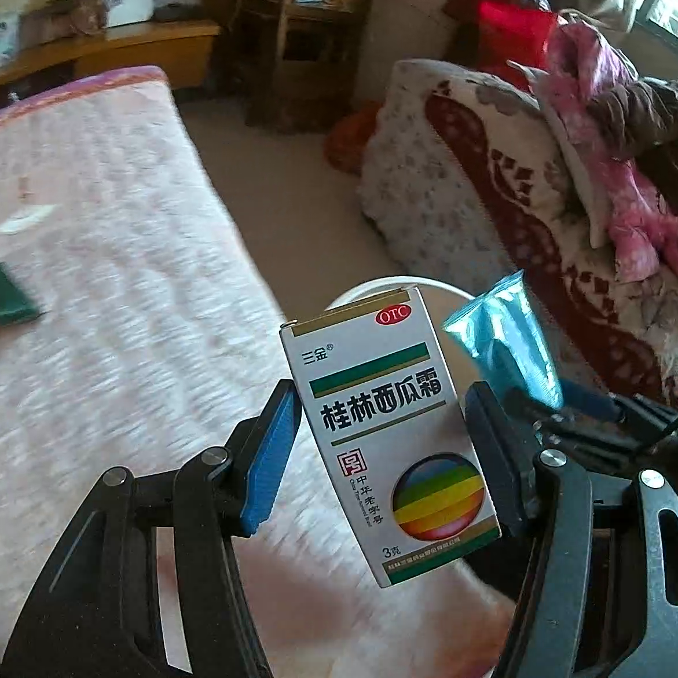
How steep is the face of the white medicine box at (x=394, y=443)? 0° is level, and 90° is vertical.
27 degrees
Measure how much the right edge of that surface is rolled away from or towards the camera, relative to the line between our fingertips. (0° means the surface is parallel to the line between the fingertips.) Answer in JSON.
{"direction": "away", "degrees": 7}
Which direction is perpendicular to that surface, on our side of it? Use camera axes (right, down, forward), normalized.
x=0.01, y=-0.14, z=-0.99
